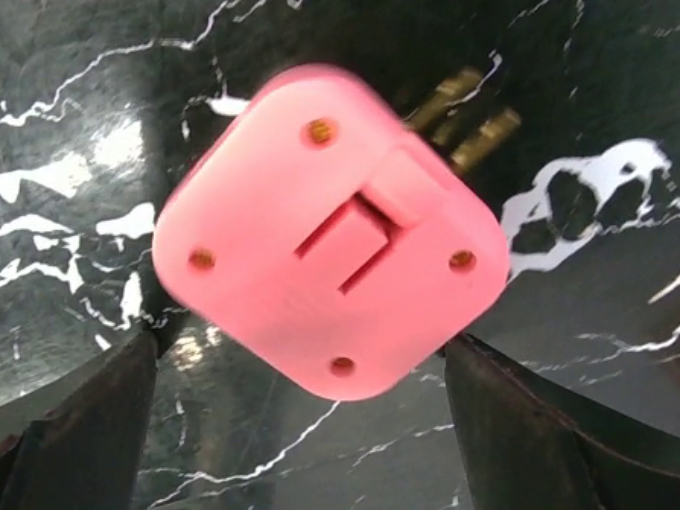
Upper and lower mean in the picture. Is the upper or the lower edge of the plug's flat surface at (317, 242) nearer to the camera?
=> Upper
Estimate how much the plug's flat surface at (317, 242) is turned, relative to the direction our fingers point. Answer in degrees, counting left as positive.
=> 1
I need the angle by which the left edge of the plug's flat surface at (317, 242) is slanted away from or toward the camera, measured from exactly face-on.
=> 0 degrees
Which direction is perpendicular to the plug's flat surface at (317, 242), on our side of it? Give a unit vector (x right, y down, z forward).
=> x=0.03, y=0.48, z=-0.88
